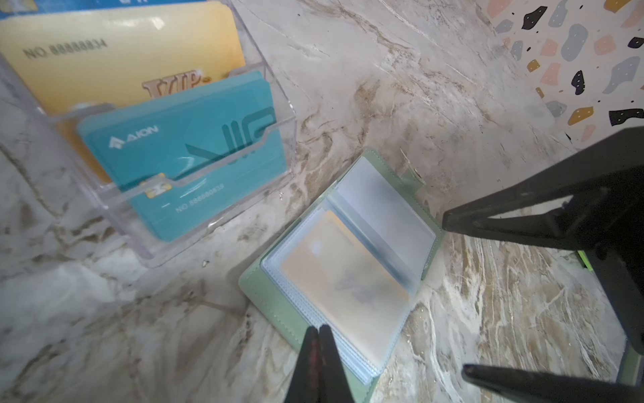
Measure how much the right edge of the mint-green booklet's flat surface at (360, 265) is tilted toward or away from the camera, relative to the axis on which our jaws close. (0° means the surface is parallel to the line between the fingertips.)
24° away from the camera
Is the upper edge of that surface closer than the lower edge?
no
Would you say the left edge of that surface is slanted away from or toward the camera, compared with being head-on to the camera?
toward the camera
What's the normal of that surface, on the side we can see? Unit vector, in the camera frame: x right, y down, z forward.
x=0.43, y=-0.38, z=-0.82
